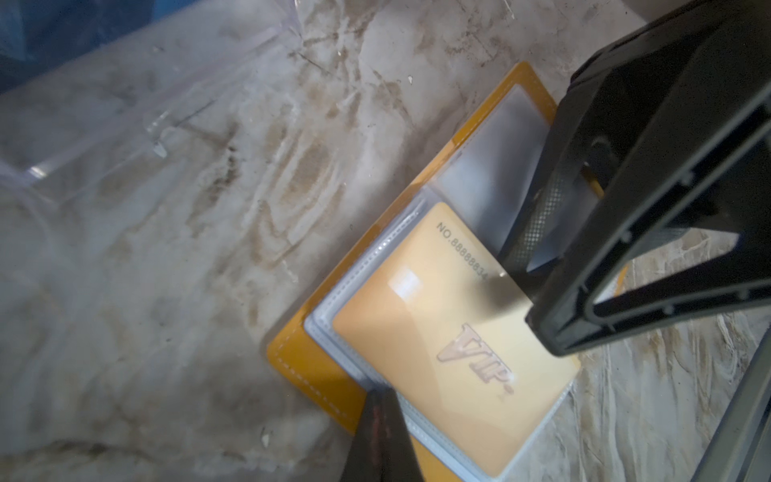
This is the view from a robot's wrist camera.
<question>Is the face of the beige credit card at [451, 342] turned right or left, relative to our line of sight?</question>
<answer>right</answer>
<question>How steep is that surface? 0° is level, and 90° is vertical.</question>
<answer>17 degrees</answer>
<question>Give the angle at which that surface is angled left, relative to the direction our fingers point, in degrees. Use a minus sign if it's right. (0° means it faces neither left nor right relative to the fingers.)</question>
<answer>-11</answer>
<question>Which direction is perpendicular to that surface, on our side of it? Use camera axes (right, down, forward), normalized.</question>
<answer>x=0.20, y=-0.03, z=-0.98</answer>
